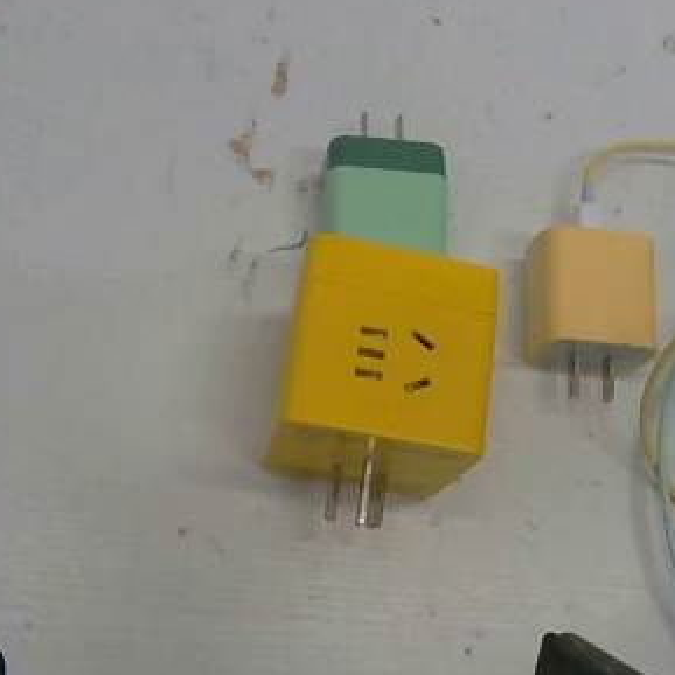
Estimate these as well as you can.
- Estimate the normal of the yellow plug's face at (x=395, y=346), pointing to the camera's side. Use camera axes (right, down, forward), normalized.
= [0.17, -0.36, -0.92]
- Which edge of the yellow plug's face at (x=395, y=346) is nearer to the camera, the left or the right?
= the left edge
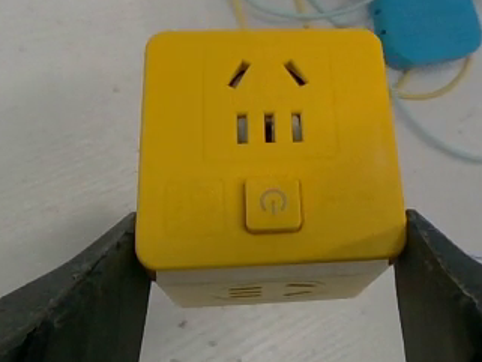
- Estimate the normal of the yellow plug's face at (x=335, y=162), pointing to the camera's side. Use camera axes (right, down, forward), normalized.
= [0.00, -0.31, -0.95]
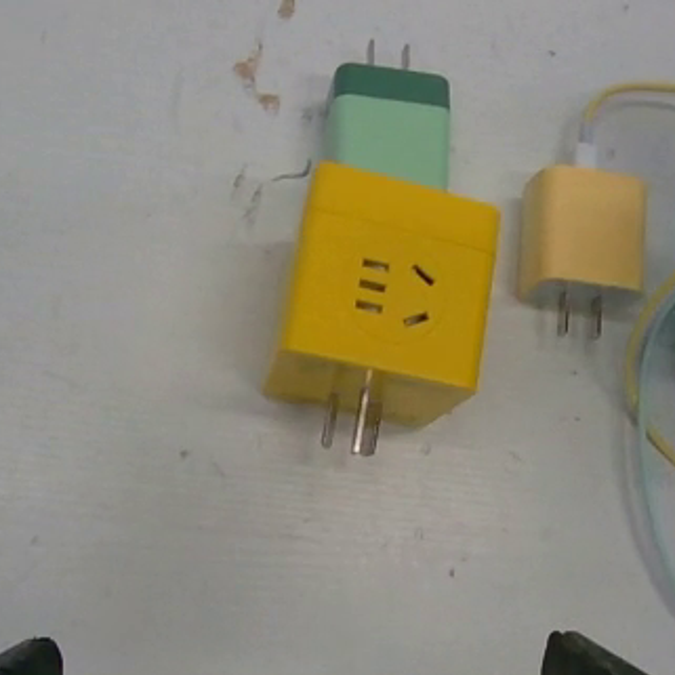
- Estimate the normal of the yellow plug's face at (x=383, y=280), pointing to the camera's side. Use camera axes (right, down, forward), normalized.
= [0.19, -0.27, -0.94]
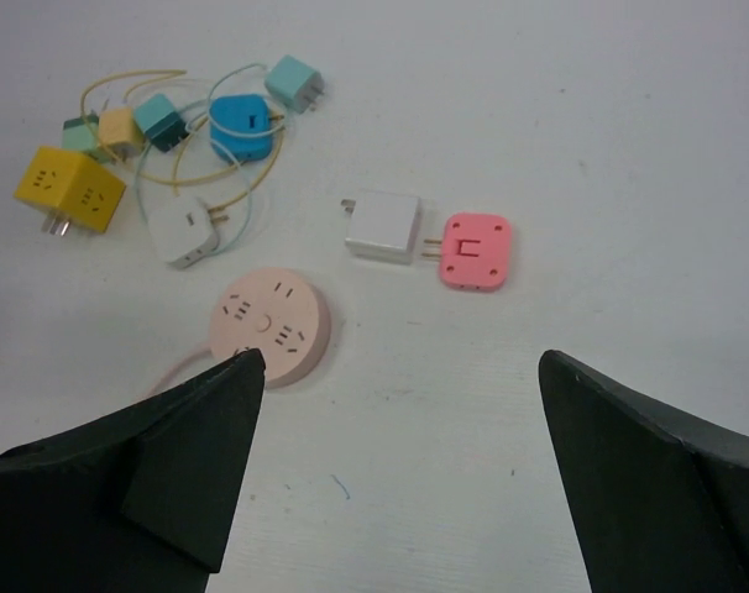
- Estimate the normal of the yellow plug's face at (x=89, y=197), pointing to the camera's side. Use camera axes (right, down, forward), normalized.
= [0.93, 0.21, -0.31]
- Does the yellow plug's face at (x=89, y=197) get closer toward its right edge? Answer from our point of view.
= no
